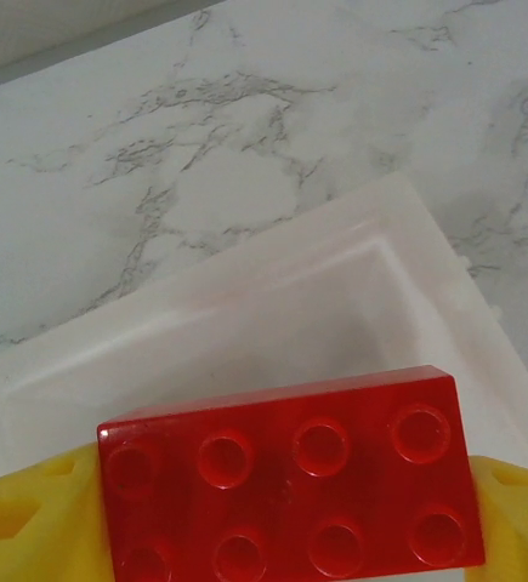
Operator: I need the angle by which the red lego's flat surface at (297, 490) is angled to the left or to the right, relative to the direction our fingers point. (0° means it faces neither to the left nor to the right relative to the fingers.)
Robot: 3 degrees to the left
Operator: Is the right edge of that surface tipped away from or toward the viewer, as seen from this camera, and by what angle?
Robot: 2 degrees toward the viewer
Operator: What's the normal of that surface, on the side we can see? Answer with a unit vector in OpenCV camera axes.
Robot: [-0.10, -0.09, -0.99]
